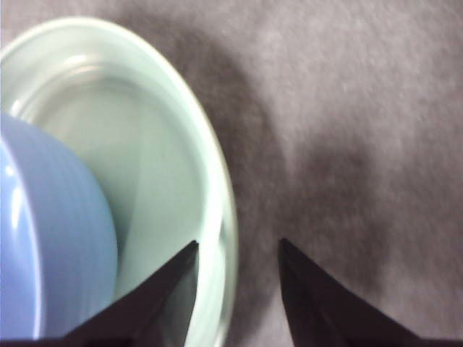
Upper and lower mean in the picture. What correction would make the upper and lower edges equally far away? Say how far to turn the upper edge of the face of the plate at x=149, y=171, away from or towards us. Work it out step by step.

Normal (right, down, forward): x=-0.48, y=0.01, z=-0.88
Result: 0 degrees

